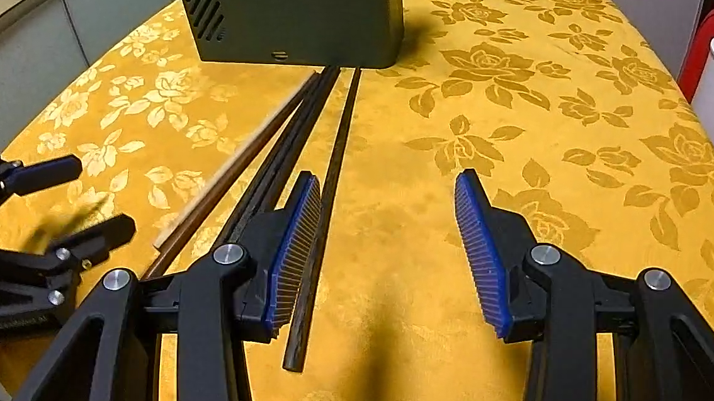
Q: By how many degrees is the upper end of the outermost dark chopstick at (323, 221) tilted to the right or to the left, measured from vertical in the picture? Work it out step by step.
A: Ends: upper (358, 68); lower (292, 371)
Result: 12° to the right
